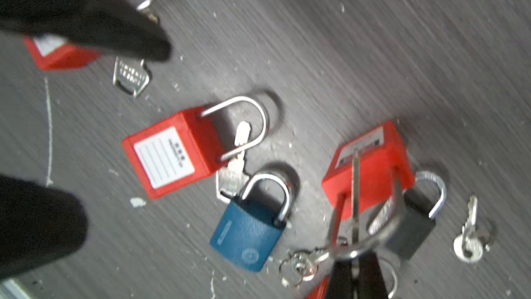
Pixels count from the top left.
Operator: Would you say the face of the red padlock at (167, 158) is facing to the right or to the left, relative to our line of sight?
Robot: To the left
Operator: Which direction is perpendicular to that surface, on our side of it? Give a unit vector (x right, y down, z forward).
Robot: x=-0.41, y=0.31, z=-0.86
